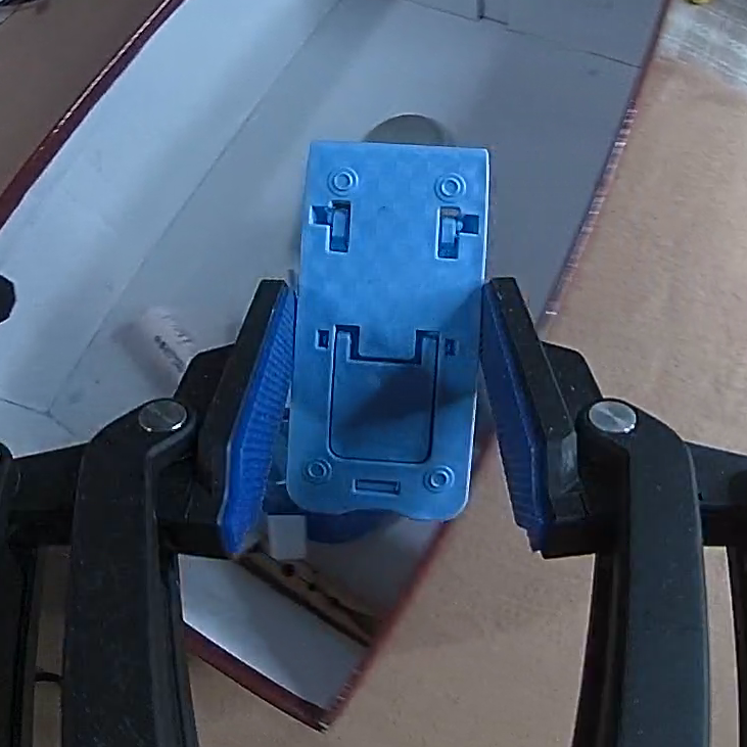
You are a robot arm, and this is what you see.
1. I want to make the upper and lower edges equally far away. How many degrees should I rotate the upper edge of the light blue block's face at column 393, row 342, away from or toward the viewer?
turn it 6 deg away from the viewer
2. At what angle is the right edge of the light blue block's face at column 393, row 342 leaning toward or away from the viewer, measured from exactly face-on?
2 deg toward
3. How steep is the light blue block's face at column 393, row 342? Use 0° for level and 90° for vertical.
22 deg
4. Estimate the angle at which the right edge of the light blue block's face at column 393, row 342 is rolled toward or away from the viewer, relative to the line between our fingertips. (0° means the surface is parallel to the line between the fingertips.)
3 deg toward
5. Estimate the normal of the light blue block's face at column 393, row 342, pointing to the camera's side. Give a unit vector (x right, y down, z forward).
x=-0.07, y=0.16, z=-0.98
